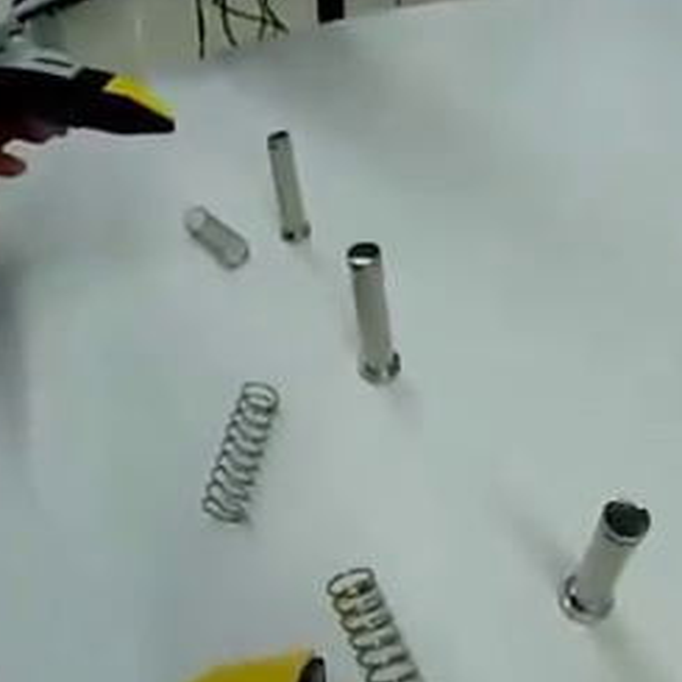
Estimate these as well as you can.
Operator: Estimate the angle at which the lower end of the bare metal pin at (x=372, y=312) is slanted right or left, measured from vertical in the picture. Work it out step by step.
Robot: Ends: lower (x=381, y=382); upper (x=363, y=242)
Result: right by 7°
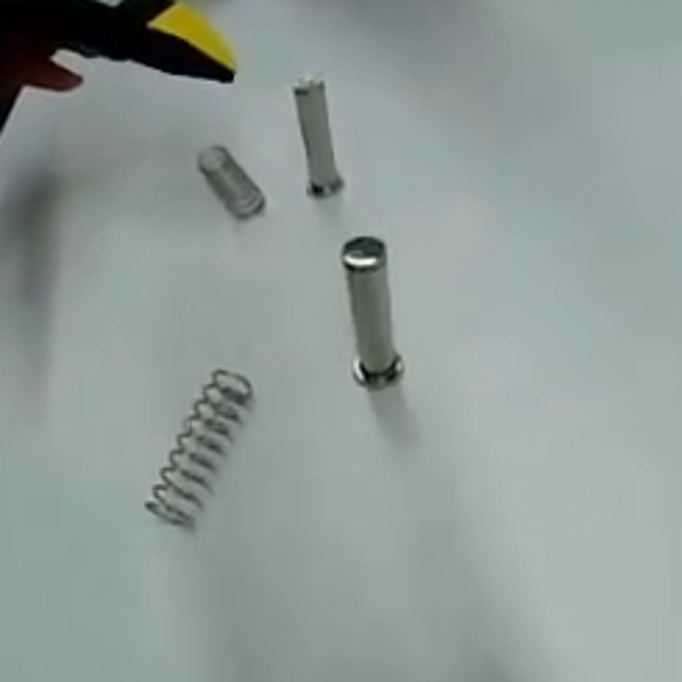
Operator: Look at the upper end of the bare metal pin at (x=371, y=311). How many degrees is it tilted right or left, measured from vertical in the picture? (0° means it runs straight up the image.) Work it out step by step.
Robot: Ends: upper (x=361, y=237); lower (x=381, y=387)
Result: left by 7°
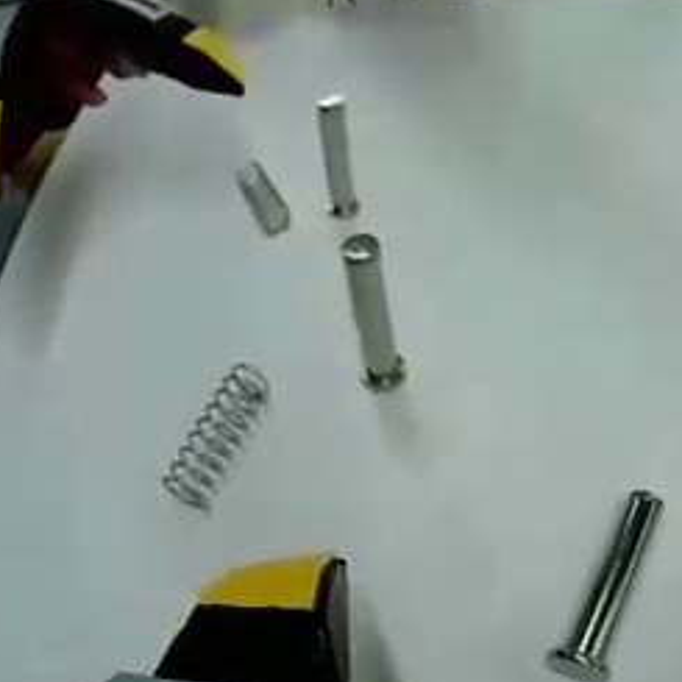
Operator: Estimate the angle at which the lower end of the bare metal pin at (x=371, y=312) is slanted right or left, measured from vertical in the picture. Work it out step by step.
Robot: Ends: lower (x=387, y=389); upper (x=358, y=234)
Result: right by 11°
